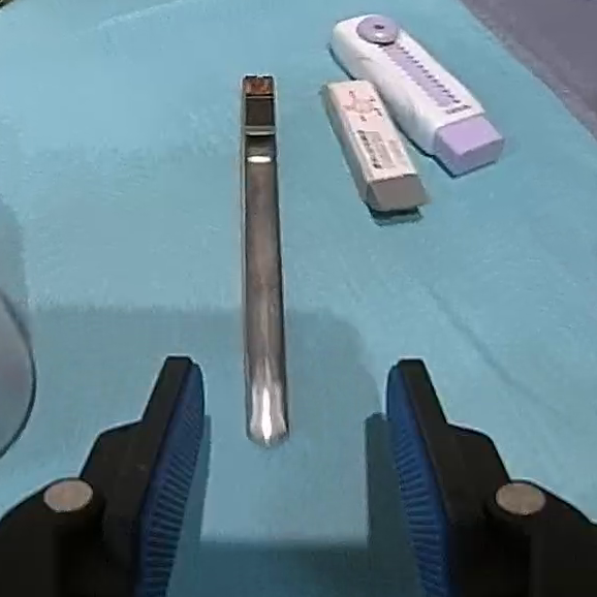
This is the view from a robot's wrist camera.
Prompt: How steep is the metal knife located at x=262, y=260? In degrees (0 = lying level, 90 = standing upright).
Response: 1°.

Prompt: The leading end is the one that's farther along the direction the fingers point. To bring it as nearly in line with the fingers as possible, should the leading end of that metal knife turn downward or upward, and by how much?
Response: Turn it 36° downward.

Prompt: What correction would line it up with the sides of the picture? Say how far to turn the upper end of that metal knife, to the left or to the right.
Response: Turn it 1° to the right.

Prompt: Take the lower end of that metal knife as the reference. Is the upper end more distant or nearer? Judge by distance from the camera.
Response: More distant.

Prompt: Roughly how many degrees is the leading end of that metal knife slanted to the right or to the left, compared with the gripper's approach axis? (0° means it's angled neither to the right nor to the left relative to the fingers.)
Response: 4° to the left.

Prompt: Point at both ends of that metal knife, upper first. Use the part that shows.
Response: x=259, y=74 and x=266, y=445

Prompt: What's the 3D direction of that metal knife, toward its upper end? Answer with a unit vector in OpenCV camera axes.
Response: [-0.05, -0.86, 0.51]

